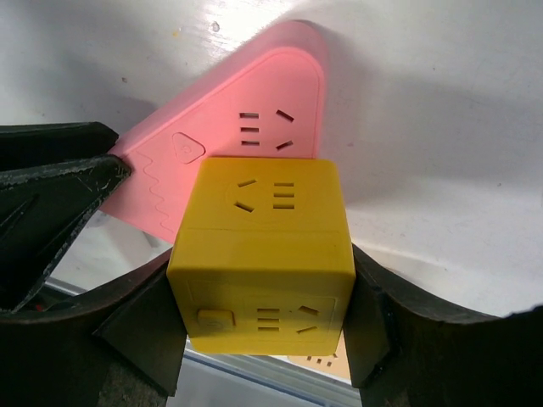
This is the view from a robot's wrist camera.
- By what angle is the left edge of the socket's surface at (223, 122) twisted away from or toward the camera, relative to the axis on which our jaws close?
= 3 degrees away from the camera
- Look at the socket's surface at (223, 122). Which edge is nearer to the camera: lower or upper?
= The upper edge
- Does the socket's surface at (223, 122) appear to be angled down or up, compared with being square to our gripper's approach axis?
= Up
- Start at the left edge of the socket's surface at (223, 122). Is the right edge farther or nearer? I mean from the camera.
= Nearer
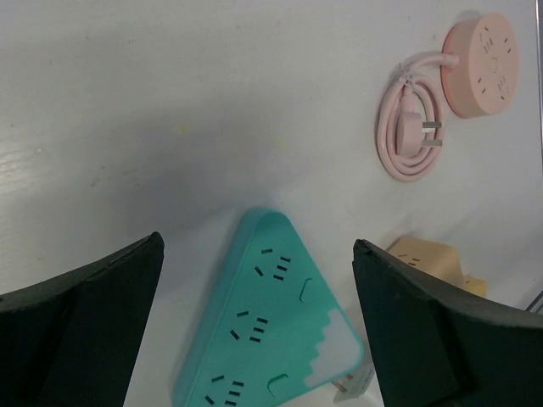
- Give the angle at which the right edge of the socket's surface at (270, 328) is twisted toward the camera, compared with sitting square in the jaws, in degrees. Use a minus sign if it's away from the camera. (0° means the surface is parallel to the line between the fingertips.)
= -22
